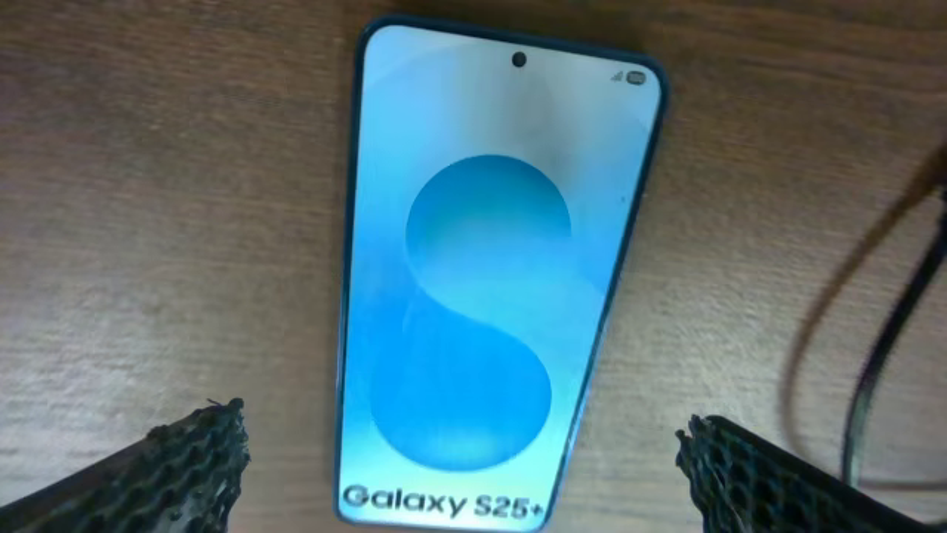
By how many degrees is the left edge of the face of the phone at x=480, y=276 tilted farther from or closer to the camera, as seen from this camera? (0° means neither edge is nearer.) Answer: closer by 2 degrees
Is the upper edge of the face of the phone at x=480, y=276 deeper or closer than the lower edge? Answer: closer
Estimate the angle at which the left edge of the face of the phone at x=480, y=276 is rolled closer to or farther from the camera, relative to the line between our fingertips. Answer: closer by 2 degrees
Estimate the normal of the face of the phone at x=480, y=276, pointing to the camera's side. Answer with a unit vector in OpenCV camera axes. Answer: (0.03, 0.36, -0.93)
